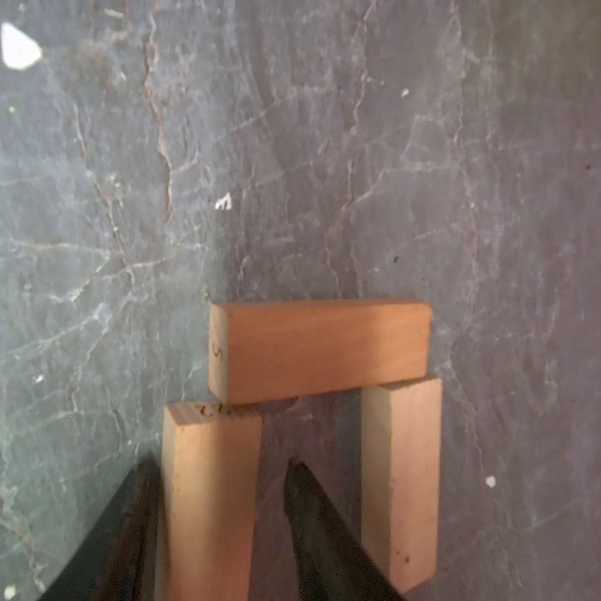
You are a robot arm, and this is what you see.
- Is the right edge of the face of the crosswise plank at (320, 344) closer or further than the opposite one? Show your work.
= Normal (right, down, forward): [0.58, 0.09, -0.81]
Result: Further.
